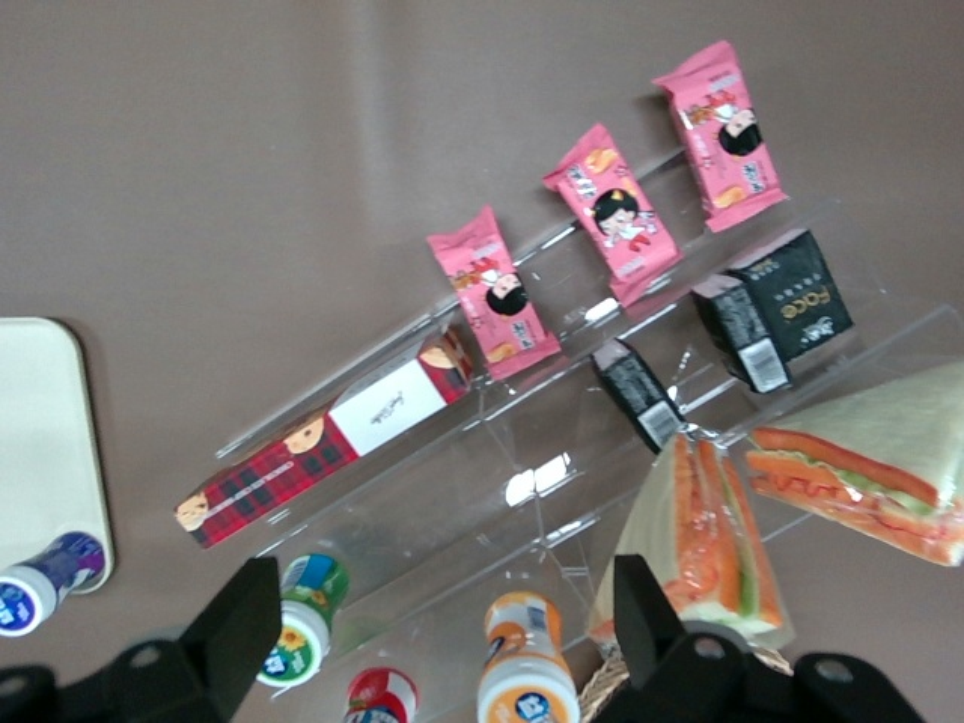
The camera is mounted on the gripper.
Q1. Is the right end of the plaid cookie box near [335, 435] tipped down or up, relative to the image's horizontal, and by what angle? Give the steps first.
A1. Ends: right [467, 352]; left [184, 531]
Result: 32° up

